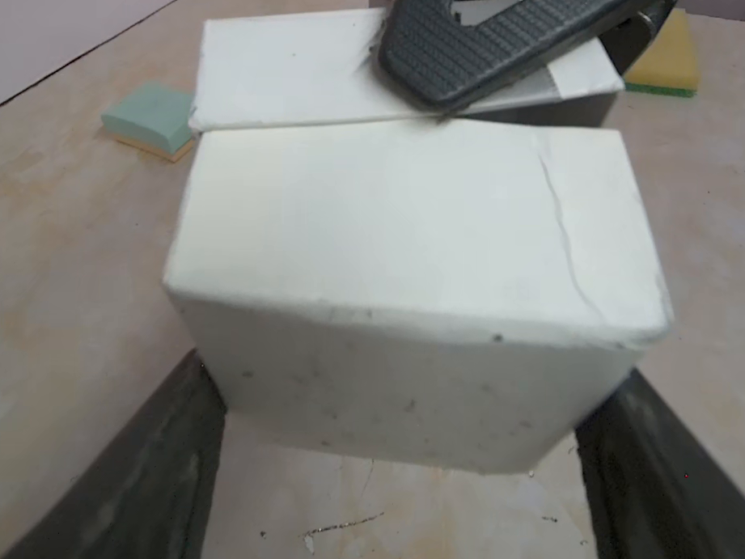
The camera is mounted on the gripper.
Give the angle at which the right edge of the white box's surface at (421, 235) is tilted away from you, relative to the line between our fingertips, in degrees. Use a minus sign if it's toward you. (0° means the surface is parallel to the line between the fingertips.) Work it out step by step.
Normal (right, down, forward): (-0.01, -0.41, -0.91)
Line between the fingertips: (1.00, 0.00, -0.04)
Result: 1
